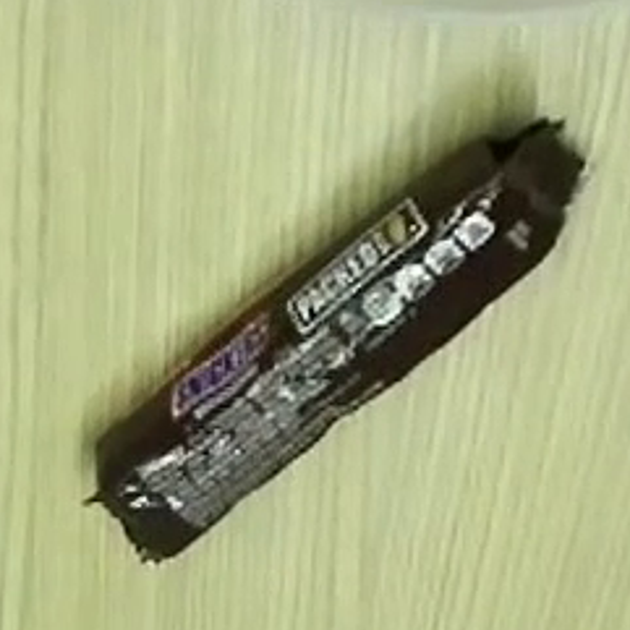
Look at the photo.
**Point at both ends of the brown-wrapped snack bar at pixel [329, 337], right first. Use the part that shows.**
[567, 139] and [111, 517]

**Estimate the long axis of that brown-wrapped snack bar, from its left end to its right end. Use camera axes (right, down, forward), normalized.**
(0.75, -0.62, -0.24)

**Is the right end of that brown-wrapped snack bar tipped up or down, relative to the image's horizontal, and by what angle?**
40 degrees up

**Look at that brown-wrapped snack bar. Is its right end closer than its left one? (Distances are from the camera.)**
yes

